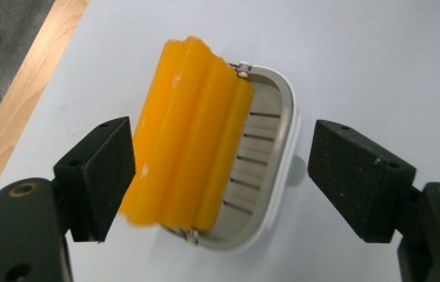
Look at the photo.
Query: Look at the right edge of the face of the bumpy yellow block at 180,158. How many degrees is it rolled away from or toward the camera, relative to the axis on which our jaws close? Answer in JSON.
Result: {"direction": "away", "degrees": 32}
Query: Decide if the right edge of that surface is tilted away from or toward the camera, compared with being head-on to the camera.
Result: Away
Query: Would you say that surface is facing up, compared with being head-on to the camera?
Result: No
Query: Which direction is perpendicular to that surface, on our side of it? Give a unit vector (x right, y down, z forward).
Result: x=0.58, y=0.08, z=-0.81
